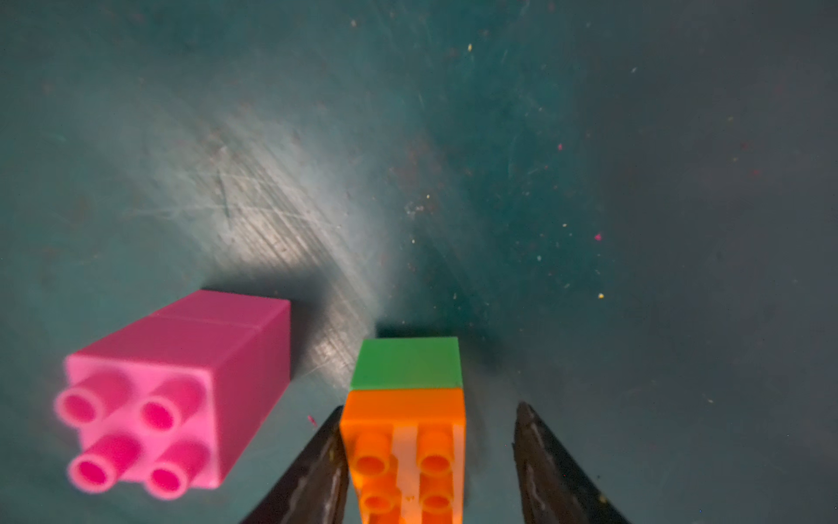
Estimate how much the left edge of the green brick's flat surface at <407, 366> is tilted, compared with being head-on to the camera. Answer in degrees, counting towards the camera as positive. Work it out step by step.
Normal (right, down, forward): x=0.00, y=-0.89, z=-0.45
Result: -2

